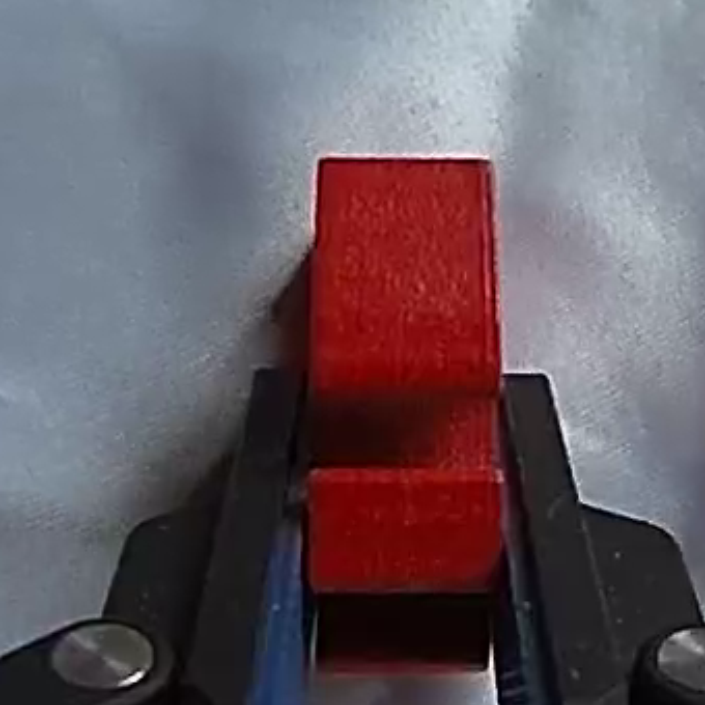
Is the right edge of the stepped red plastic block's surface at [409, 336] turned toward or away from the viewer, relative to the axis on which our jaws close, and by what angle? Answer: 3 degrees toward
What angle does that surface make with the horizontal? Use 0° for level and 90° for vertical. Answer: 7 degrees
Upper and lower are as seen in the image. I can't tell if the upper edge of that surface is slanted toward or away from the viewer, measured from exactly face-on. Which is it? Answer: away
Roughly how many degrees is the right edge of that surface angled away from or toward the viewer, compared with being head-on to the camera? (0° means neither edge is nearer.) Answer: 2 degrees toward
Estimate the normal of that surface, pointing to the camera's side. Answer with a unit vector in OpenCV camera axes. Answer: [-0.08, -0.19, -0.98]
